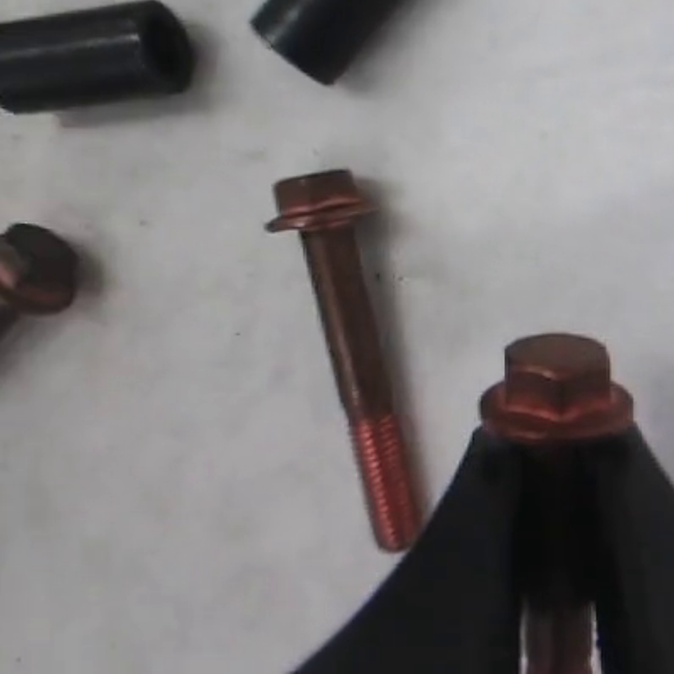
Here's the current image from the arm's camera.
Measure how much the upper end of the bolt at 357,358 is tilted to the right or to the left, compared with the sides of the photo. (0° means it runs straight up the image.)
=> Left by 13 deg
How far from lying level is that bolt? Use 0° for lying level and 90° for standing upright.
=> 2 deg
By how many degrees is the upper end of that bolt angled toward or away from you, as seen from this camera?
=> Toward by 11 deg
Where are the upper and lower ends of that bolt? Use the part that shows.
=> 315,173 and 400,551
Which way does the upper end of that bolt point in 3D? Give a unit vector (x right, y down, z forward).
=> [-0.23, -0.96, -0.16]
